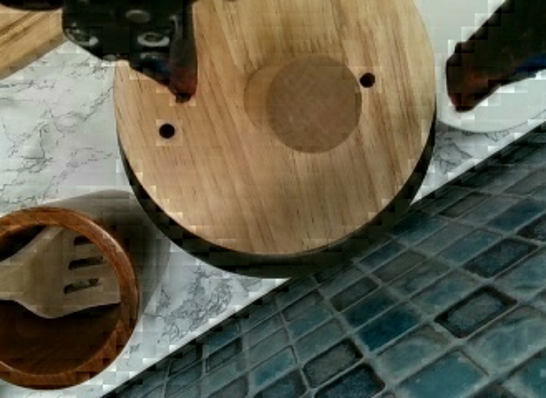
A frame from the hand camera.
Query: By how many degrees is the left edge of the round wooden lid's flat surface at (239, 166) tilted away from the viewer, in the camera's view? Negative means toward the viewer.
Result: -5
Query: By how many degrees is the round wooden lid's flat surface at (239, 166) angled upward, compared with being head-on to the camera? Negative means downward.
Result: -6
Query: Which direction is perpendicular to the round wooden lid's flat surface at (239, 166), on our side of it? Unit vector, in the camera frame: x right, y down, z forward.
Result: [0.14, 0.17, -0.97]
